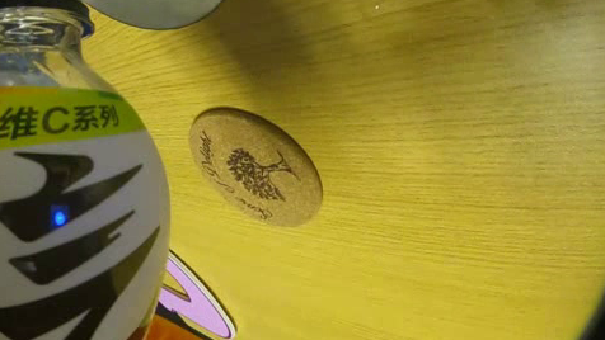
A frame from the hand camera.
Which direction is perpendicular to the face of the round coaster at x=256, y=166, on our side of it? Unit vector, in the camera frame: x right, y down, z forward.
[-0.47, 0.66, -0.59]

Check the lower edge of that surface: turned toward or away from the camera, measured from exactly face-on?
away

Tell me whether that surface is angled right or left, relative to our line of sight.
left

